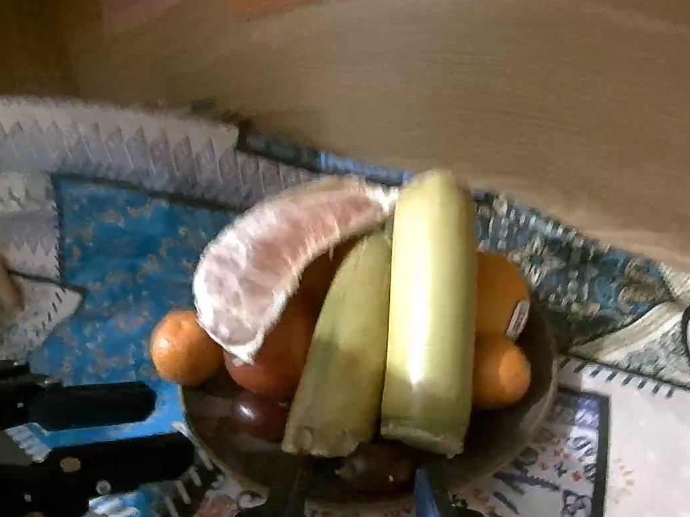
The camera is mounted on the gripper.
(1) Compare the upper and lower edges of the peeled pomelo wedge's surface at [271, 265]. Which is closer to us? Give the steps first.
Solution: Normal (right, down, forward): [0.11, -0.47, -0.87]
Result: Lower
